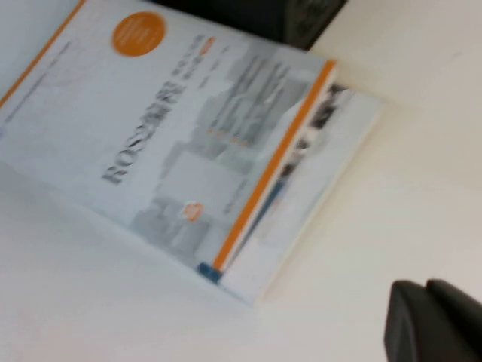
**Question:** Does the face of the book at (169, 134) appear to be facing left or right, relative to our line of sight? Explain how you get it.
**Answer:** Normal (right, down, forward): x=-0.14, y=-0.38, z=-0.91
Result: Left.

